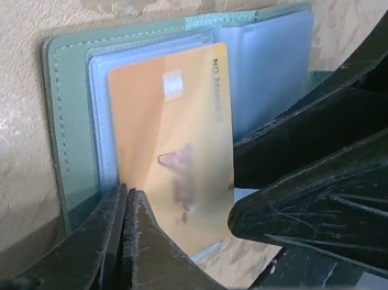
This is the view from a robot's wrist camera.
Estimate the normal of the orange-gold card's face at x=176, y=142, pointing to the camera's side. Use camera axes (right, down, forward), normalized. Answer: [0.66, 0.22, -0.71]
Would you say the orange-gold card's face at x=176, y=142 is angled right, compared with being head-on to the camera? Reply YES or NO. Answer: YES
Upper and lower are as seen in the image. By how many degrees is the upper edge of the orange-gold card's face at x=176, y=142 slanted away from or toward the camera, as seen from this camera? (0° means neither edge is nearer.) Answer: 16° toward the camera
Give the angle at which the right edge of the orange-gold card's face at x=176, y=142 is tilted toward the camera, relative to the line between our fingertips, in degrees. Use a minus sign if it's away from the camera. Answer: -35
